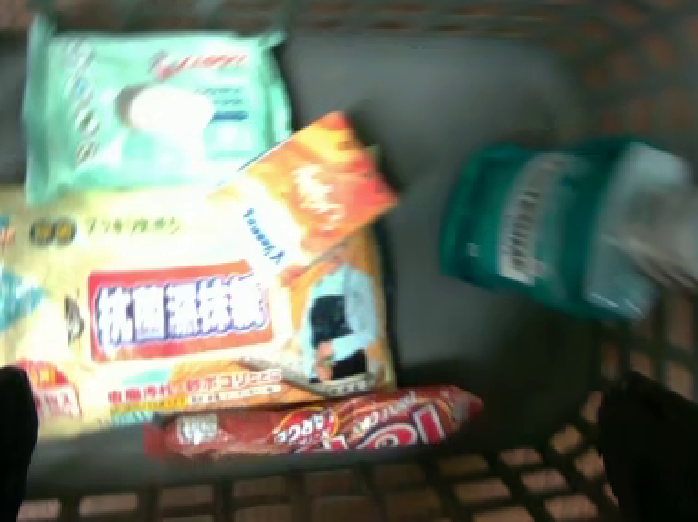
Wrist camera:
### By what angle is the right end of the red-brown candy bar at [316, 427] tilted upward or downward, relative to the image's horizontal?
6° upward.

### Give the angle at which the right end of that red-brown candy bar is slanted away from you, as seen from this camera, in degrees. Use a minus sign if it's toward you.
7

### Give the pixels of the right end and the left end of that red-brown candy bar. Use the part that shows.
[482, 410] and [147, 444]

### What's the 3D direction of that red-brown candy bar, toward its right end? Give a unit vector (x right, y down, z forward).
(0.98, -0.07, 0.18)

